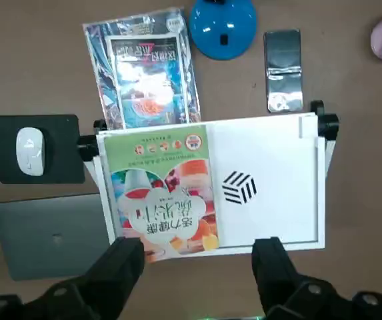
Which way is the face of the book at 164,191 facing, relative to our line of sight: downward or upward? Down
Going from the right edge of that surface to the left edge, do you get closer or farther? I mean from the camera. Farther
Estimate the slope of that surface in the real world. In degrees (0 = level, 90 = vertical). 1 deg
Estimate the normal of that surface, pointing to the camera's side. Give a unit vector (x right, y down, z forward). x=-0.11, y=0.20, z=-0.97
